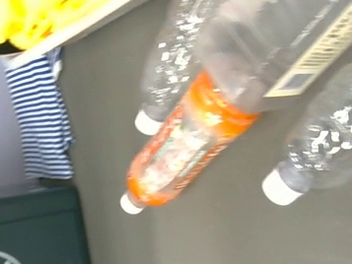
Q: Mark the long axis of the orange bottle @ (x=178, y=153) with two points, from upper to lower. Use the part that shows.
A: (x=231, y=90) and (x=127, y=212)
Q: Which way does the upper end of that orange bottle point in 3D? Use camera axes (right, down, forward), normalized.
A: (0.51, -0.63, -0.58)
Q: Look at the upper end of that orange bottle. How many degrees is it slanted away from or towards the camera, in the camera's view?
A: Towards by 40 degrees
